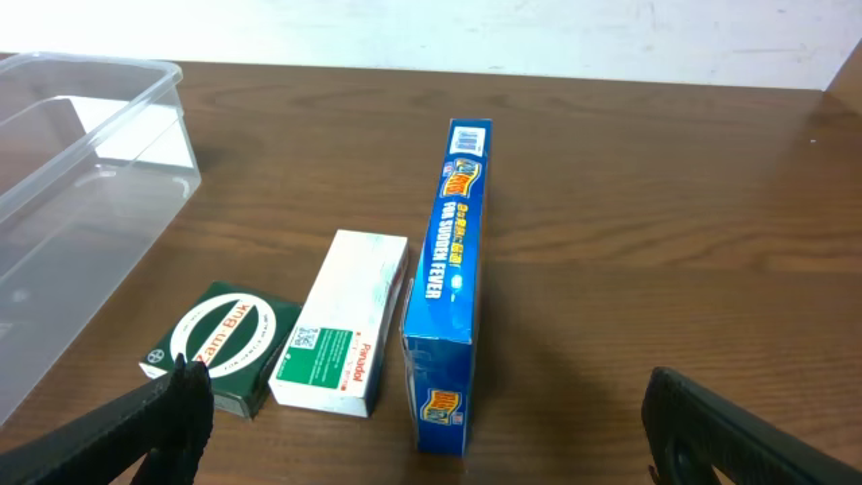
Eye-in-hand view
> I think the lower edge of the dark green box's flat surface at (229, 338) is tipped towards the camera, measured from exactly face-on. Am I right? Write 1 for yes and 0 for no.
1
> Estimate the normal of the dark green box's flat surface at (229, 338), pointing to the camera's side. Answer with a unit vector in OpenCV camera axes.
x=0.04, y=-0.72, z=-0.69
